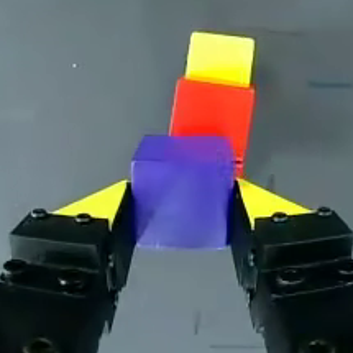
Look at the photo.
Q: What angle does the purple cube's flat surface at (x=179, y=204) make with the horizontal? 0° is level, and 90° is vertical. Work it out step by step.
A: Normal (right, down, forward): (-0.07, 0.47, -0.88)
Up: (-0.14, 0.34, -0.93)
Result: 9°
